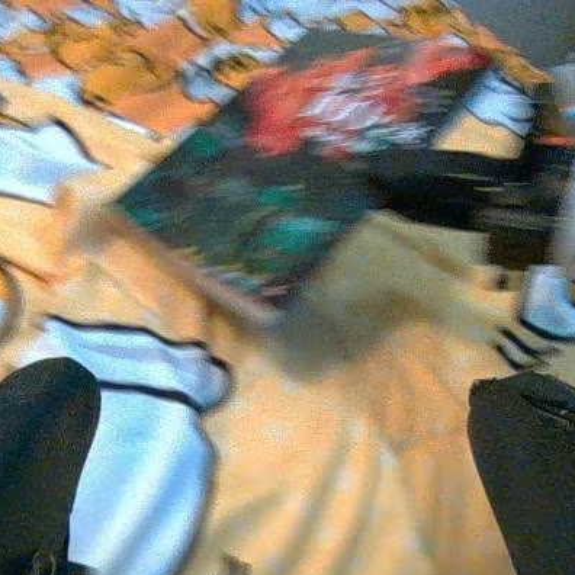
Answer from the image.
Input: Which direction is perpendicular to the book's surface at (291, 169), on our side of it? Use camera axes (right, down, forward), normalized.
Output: [-0.20, -0.60, -0.77]
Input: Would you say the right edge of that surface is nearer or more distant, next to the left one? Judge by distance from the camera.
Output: Nearer.
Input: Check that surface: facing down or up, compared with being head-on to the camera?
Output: Up.
